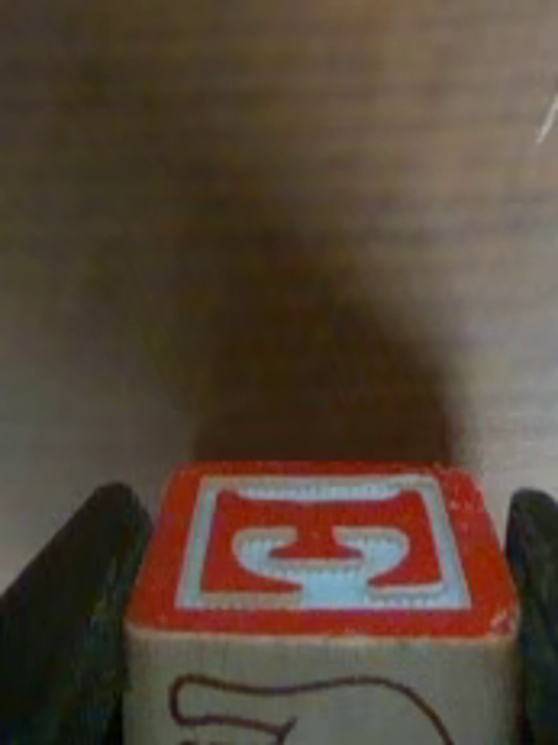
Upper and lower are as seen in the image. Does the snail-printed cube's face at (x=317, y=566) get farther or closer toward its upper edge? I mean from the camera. farther
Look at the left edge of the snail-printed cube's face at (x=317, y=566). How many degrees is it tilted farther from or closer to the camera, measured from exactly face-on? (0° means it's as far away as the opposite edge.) 1° closer to the camera
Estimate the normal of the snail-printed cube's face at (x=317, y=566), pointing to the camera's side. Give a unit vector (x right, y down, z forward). x=0.00, y=-0.94, z=-0.35
